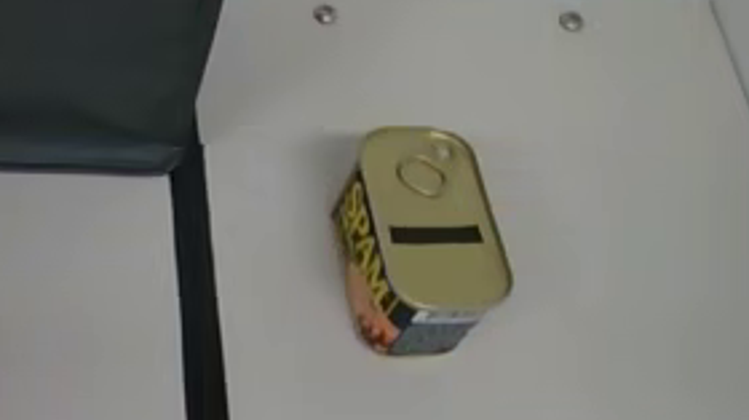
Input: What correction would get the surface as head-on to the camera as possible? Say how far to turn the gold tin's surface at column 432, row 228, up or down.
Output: Turn it 33° down.
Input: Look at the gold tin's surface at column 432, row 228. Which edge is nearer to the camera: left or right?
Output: The left edge.
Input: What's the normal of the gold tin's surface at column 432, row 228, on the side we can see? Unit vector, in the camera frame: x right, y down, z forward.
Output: [0.31, -0.53, -0.79]
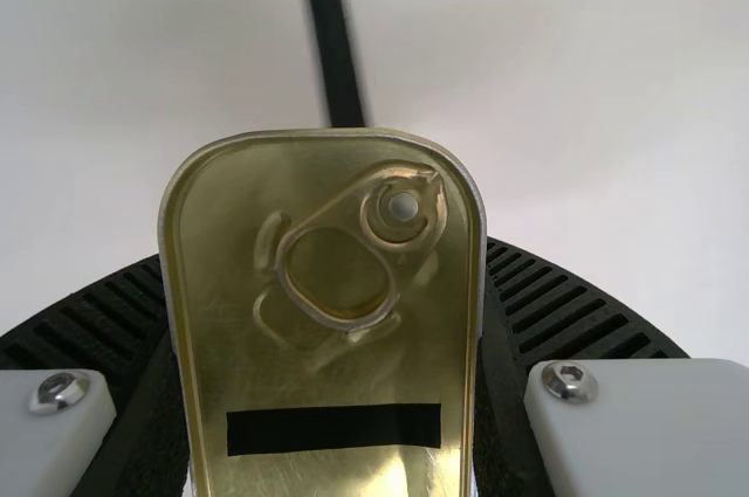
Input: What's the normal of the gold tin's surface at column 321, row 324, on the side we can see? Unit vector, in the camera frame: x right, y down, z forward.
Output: [0.04, 0.23, -0.97]
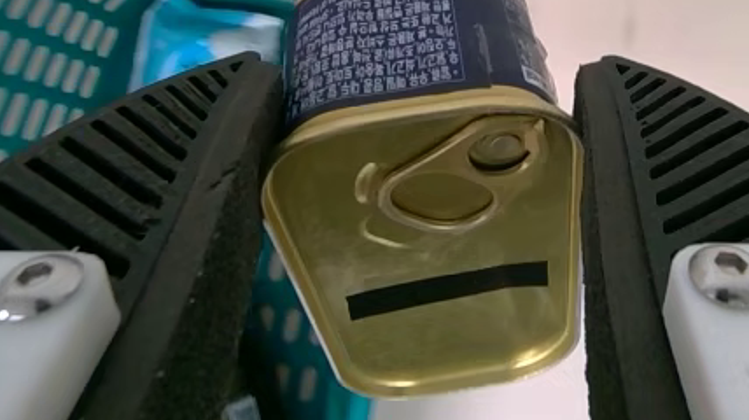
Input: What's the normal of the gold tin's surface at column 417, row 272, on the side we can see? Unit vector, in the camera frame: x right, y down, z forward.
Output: [-0.03, 0.67, -0.75]
